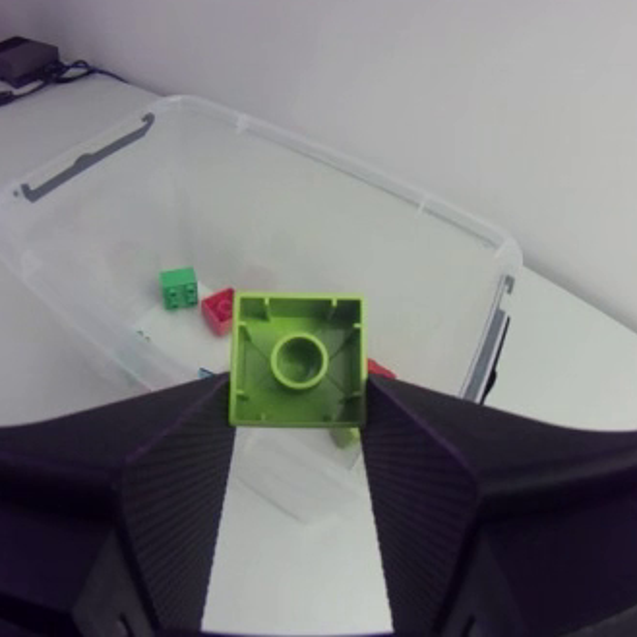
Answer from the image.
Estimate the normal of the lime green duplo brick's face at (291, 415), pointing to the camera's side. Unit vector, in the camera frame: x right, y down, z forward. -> (0.08, -0.34, -0.94)
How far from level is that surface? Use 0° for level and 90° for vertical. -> 18°
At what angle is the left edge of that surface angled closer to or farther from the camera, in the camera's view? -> closer to the camera by 1°
